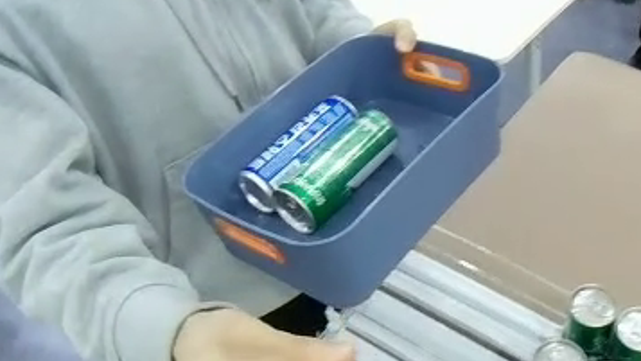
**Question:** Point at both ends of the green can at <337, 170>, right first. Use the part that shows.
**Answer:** <392, 121> and <284, 220>

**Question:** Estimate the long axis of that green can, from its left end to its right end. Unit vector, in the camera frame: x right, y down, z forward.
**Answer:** (0.63, -0.59, 0.50)

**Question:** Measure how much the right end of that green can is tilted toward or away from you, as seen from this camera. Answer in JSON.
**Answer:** {"direction": "away", "degrees": 32}

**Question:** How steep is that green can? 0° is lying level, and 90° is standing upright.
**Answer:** 5 degrees

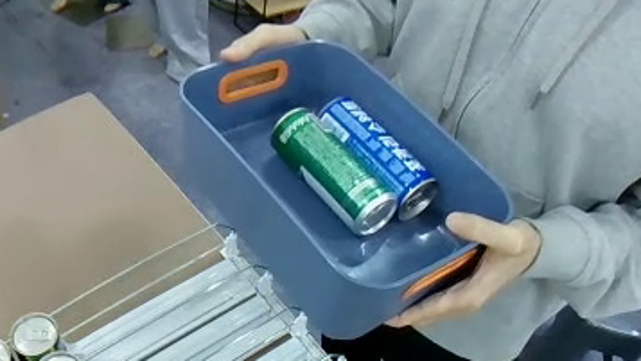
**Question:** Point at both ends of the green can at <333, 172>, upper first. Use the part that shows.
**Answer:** <280, 120> and <385, 225>

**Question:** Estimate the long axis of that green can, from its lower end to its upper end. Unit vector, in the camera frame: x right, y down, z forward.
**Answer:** (-0.62, -0.64, 0.45)

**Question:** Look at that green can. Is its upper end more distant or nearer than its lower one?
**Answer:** more distant

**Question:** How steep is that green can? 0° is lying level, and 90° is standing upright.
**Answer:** 2 degrees

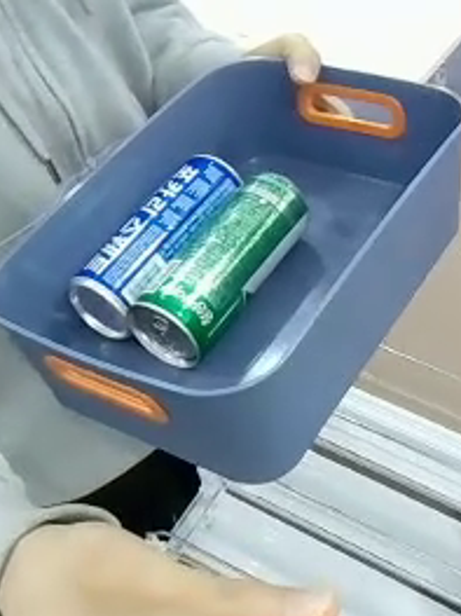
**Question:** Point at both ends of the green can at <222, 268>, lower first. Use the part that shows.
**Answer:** <150, 352> and <296, 185>

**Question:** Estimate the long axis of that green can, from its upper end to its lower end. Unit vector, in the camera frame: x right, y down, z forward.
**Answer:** (-0.56, 0.68, -0.48)

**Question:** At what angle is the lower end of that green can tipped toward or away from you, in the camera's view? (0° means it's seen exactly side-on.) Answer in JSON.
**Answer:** {"direction": "toward", "degrees": 31}

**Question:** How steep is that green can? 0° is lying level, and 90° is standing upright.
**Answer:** 2 degrees

